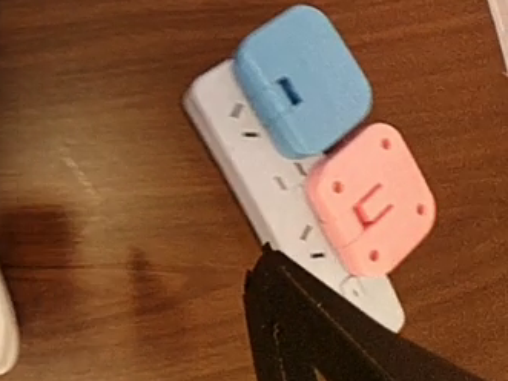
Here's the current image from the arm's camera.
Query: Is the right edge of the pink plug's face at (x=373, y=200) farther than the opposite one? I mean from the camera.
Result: Yes
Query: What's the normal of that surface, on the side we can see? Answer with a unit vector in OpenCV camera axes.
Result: [0.36, -0.04, -0.93]
